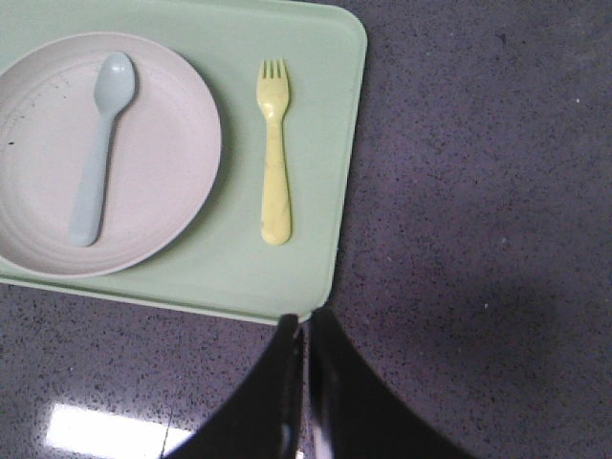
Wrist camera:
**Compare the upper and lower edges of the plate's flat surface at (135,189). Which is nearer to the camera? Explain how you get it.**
Normal (right, down, forward): (-0.03, -0.26, -0.96)
Result: the lower edge

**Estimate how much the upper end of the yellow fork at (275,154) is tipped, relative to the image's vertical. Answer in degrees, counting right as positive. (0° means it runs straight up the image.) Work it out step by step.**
Ends: upper (273,59); lower (276,244)
Result: -1

